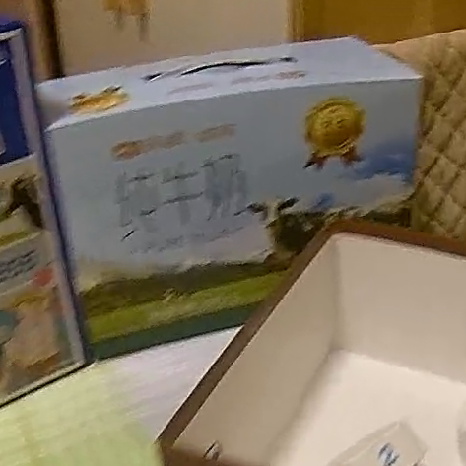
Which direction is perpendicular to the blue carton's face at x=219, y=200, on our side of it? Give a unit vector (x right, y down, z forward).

x=0.30, y=0.42, z=-0.86

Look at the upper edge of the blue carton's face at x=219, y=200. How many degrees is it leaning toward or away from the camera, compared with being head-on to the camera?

toward the camera by 23 degrees

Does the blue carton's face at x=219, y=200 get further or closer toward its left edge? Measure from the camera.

closer

